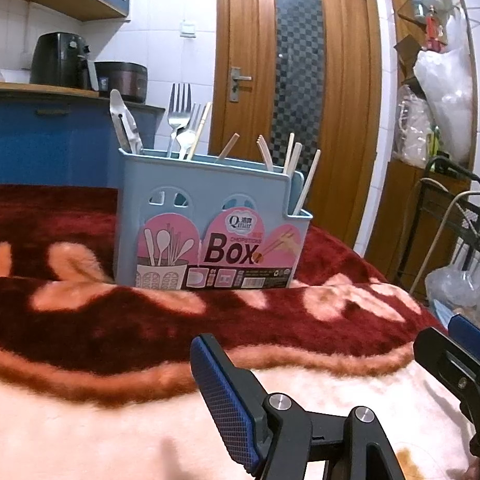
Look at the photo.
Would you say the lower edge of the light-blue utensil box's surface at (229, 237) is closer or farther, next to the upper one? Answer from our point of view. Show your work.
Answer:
Normal (right, down, forward): x=0.46, y=0.38, z=-0.81
Result: Farther
